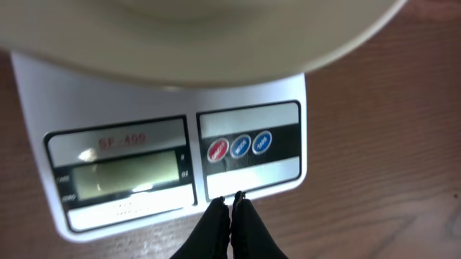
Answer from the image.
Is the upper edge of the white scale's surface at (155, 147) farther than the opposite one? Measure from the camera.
Nope
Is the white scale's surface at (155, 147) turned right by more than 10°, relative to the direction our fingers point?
Yep
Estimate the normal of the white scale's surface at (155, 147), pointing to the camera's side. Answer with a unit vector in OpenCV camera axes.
x=0.32, y=0.18, z=-0.93
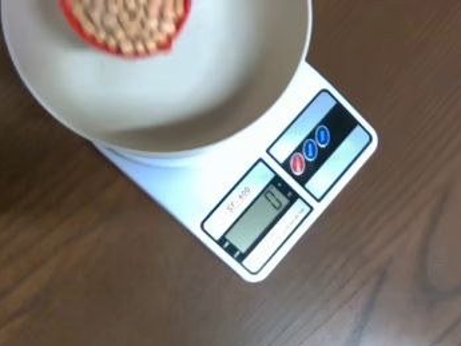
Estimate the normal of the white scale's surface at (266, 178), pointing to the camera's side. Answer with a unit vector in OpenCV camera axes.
x=0.15, y=-0.16, z=-0.98
